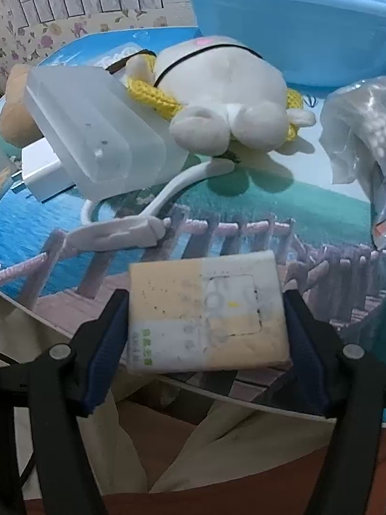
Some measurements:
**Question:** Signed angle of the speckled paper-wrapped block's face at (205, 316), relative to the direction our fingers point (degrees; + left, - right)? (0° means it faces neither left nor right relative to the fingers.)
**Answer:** 5

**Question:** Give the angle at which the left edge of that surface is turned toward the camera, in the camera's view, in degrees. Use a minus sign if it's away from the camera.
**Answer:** -3

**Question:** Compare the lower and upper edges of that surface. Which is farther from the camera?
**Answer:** the upper edge

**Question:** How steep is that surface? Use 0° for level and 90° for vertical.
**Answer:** 4°

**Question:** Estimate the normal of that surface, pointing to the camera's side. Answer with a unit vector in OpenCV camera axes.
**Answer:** [-0.09, -0.37, -0.93]

